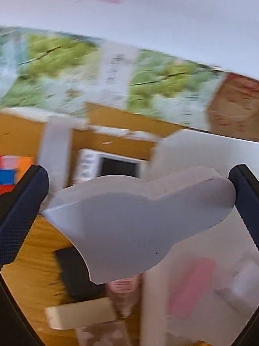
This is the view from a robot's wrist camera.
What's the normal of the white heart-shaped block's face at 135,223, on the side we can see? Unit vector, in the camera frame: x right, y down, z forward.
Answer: [0.12, 0.46, -0.88]
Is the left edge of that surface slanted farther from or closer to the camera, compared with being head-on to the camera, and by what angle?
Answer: Closer by 10 degrees
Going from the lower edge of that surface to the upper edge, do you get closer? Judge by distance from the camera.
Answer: Yes
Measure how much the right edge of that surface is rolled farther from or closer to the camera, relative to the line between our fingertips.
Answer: Farther by 8 degrees
